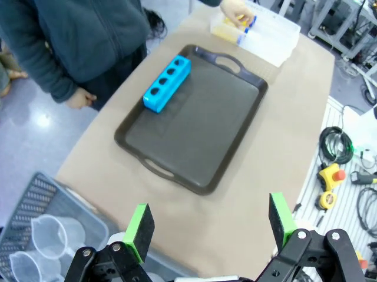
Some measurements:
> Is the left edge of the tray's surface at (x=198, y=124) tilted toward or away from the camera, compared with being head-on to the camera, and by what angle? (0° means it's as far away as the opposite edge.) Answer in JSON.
{"direction": "toward", "degrees": 6}
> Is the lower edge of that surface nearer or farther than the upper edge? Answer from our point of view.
nearer
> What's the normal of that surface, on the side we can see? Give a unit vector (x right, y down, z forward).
(0.05, -0.33, -0.94)
